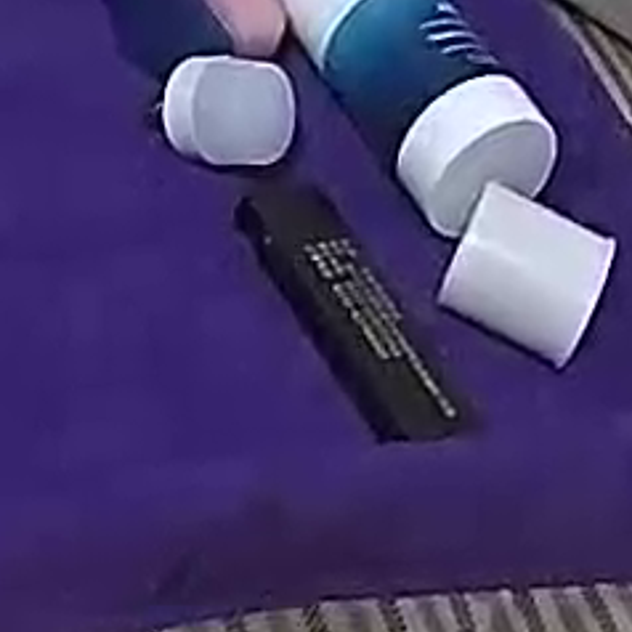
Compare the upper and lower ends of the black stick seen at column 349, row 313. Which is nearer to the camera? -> lower
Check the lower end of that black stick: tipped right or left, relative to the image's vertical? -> right
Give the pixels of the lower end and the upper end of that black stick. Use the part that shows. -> column 438, row 449 and column 257, row 180
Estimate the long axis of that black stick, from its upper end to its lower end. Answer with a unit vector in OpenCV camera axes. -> x=0.50, y=0.72, z=-0.49
